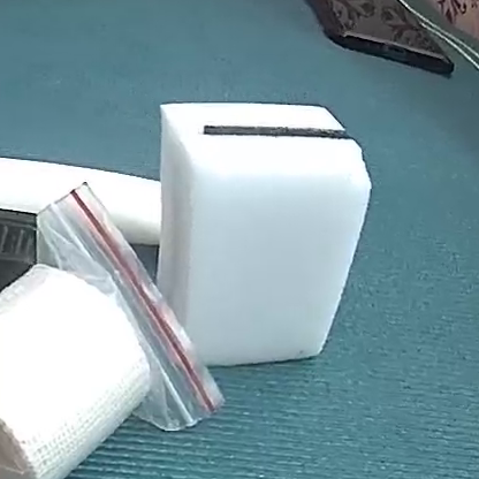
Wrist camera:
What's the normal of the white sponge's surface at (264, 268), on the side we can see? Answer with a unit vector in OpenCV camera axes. (0.30, 0.57, -0.76)
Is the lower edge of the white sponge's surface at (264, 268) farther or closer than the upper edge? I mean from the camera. farther
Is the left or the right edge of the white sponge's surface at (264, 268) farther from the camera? right
